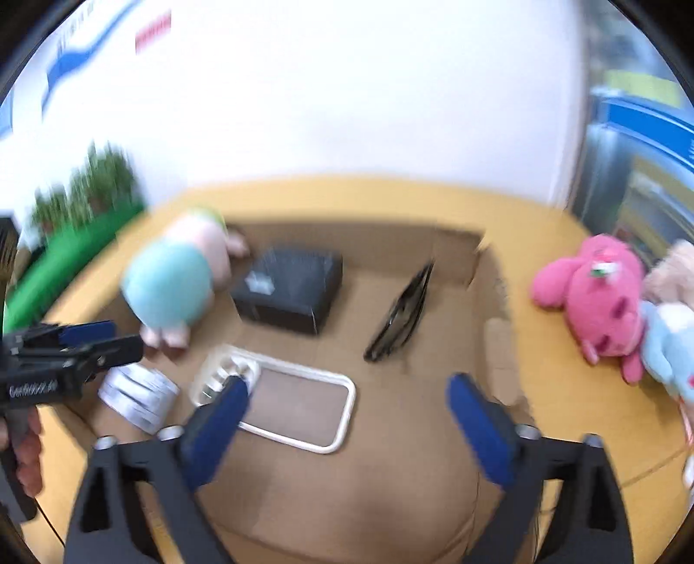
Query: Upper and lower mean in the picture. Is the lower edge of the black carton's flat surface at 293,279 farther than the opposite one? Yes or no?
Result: no
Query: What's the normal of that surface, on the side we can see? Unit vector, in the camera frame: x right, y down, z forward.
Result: [0.01, -0.75, -0.66]
